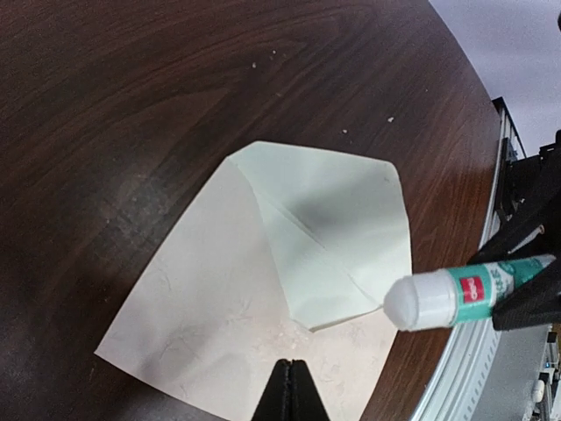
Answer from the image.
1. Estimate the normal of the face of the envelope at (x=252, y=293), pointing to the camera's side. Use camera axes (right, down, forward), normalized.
x=0.48, y=-0.17, z=-0.86
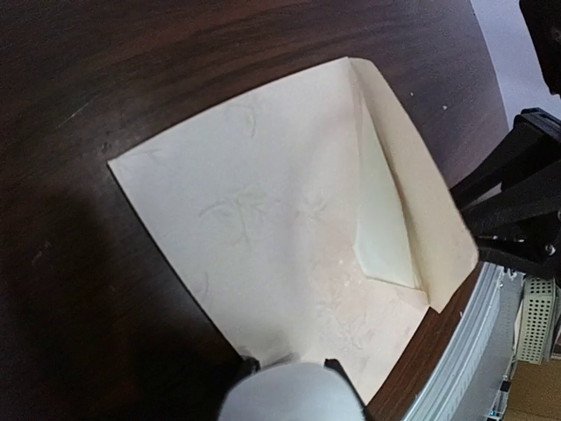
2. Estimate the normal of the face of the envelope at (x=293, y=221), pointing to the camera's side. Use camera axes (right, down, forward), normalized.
x=0.60, y=-0.02, z=-0.80
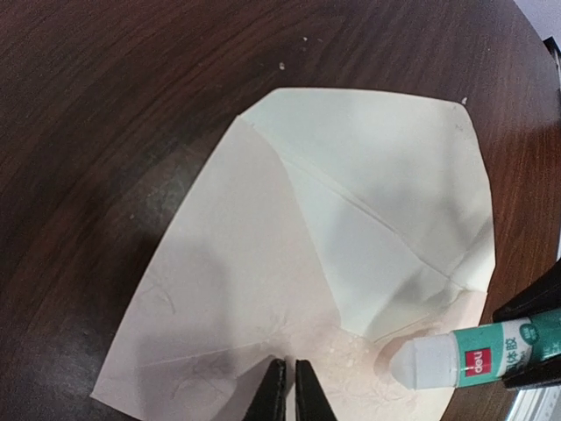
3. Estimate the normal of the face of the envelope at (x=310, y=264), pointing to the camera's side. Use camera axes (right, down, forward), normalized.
x=0.32, y=-0.14, z=-0.94
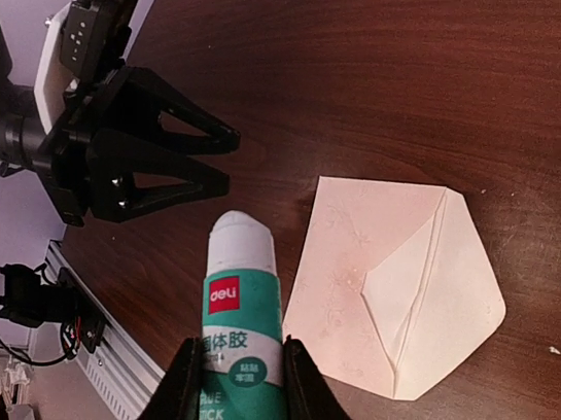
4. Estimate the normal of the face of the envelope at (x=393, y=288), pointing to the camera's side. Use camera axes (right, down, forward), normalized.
x=-0.56, y=-0.20, z=-0.80
